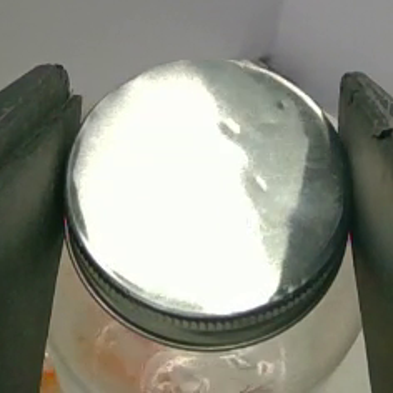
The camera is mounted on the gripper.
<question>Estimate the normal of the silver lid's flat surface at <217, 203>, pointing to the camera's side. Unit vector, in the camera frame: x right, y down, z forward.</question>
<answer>(0.03, -0.46, -0.89)</answer>
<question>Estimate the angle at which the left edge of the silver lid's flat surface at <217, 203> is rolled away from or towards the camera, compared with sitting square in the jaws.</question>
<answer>4 degrees towards.</answer>
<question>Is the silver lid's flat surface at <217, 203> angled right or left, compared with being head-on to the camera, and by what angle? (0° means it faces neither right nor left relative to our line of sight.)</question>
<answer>3 degrees right.</answer>
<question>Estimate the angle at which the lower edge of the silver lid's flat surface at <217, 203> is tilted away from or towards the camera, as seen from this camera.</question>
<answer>27 degrees towards.</answer>
